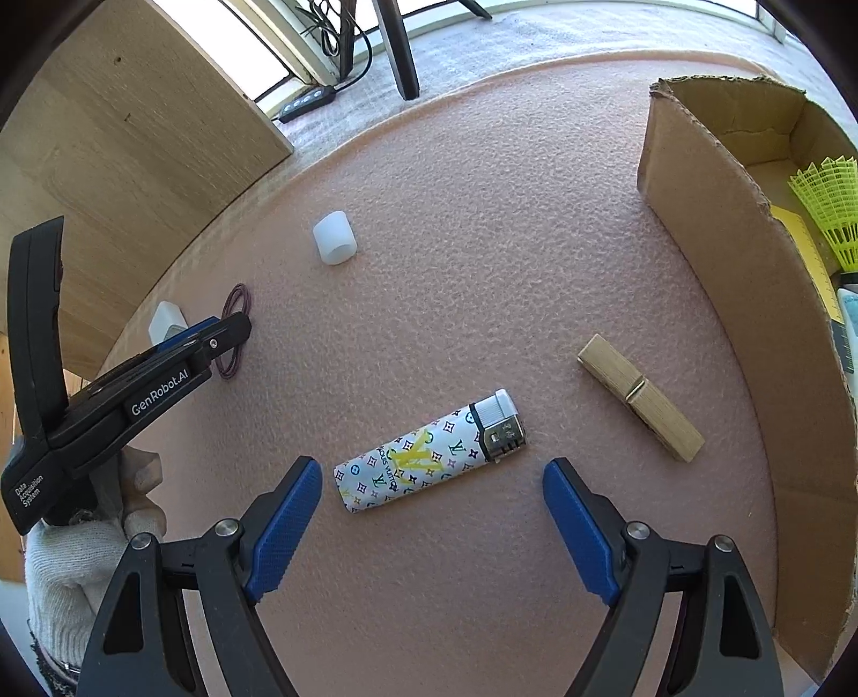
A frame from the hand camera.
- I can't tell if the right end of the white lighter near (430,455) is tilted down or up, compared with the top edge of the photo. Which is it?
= Up.
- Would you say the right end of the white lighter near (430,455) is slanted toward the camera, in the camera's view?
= Yes.
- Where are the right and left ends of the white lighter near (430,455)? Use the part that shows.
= (518,413) and (340,493)
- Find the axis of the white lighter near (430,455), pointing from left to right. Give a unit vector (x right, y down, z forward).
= [0.86, -0.48, -0.18]
